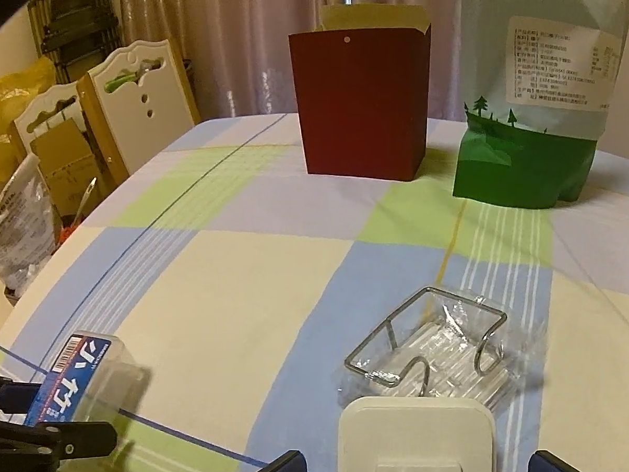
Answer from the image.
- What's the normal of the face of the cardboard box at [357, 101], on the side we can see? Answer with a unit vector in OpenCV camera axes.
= [-0.32, 0.56, -0.77]
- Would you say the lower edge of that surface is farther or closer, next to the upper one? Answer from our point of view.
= Farther
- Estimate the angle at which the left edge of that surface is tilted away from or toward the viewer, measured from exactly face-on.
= 15 deg away
